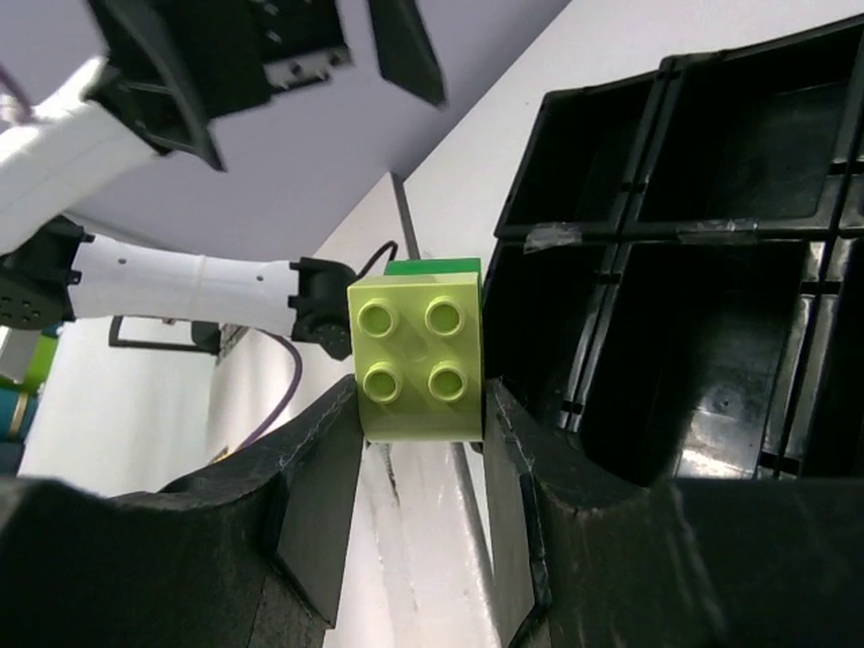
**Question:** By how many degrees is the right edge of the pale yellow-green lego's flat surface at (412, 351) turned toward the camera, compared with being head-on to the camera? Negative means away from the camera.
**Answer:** 5

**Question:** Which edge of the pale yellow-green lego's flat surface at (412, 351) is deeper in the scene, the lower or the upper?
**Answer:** lower

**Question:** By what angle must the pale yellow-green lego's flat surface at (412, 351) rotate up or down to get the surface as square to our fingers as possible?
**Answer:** turn it 38 degrees down

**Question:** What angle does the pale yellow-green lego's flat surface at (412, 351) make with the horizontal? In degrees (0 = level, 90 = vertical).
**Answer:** 57 degrees

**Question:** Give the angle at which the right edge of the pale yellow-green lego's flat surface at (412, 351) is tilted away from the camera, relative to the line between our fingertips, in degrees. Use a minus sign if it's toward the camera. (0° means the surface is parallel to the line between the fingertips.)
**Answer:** -1

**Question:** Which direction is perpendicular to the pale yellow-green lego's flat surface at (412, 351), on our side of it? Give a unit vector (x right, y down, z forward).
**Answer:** x=-0.05, y=0.21, z=-0.98

